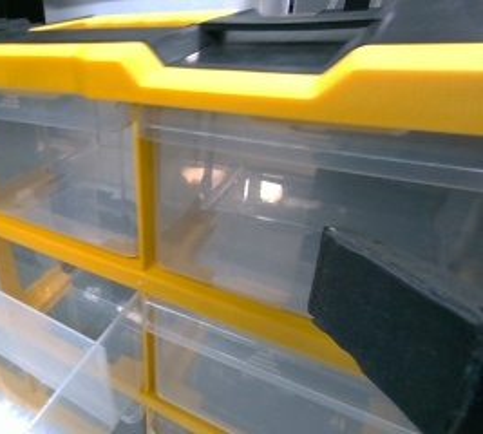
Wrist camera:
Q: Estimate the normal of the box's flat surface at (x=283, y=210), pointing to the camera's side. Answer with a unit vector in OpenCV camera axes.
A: x=-0.32, y=0.48, z=-0.82
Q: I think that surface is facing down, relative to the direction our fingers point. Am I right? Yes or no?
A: Yes
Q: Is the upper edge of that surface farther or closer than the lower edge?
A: Closer
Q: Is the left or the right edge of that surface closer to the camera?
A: Right
